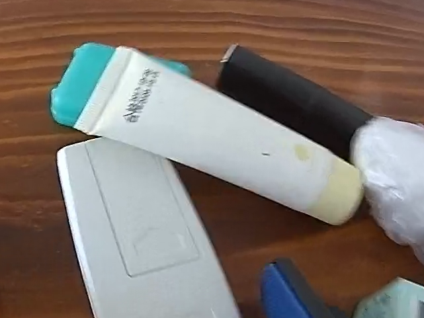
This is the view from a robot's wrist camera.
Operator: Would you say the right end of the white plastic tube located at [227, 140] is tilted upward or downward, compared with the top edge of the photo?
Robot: Downward.
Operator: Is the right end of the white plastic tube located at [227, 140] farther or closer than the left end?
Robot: Farther.
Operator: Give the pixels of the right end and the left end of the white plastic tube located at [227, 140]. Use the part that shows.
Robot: [358, 205] and [92, 79]
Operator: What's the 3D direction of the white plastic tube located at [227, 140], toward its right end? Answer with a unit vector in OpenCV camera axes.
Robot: [0.89, 0.41, 0.19]
